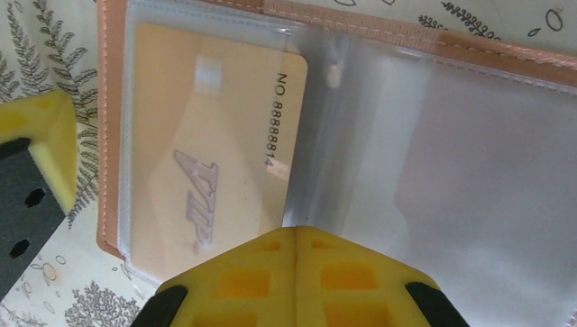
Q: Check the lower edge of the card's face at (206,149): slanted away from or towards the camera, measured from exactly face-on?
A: away from the camera
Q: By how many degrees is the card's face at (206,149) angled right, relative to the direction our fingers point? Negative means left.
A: -25
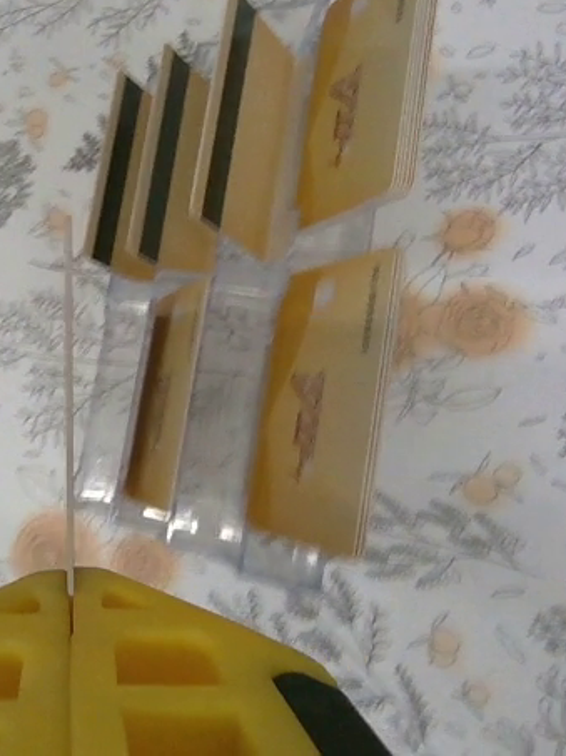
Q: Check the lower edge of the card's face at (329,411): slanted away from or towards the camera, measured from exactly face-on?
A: towards the camera
